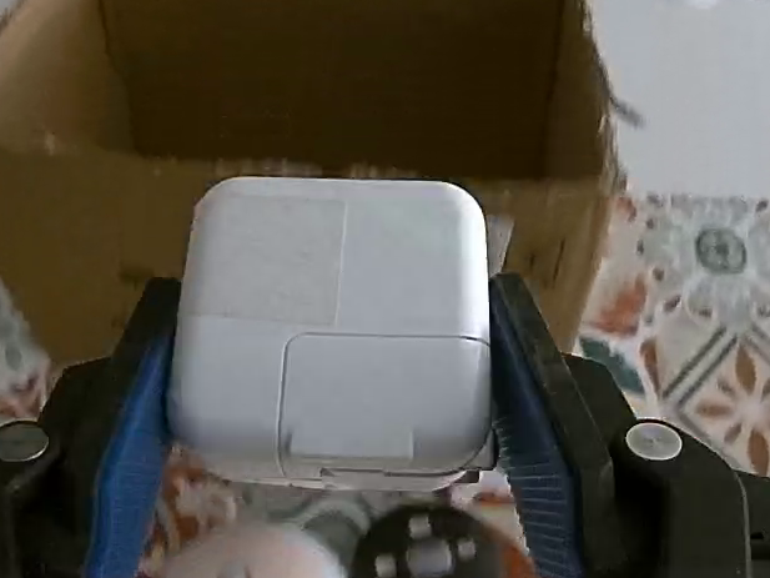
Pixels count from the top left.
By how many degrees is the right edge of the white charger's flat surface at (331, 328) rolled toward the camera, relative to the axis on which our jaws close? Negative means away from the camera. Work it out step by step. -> Normal (right, down, forward): x=0.05, y=-0.37, z=-0.93
Line between the fingertips: x=1.00, y=-0.01, z=0.07
Result: 1
